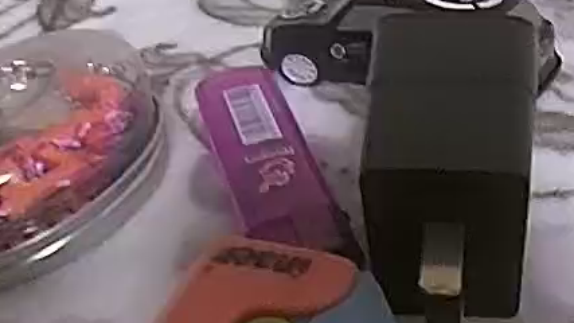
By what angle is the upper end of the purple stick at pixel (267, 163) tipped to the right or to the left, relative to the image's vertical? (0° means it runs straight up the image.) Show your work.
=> Ends: upper (219, 67); lower (314, 261)
Result: 26° left
